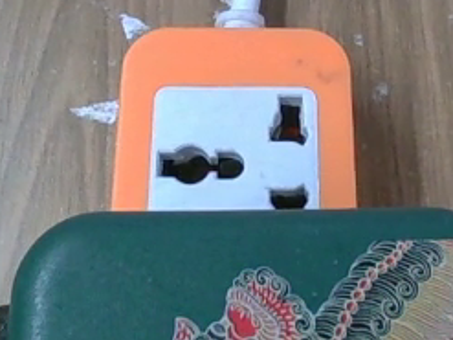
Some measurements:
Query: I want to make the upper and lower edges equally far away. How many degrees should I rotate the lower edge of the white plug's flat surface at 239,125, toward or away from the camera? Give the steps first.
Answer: Normal (right, down, forward): [-0.06, -0.27, -0.96]
Result: Turn it 19° away from the camera.
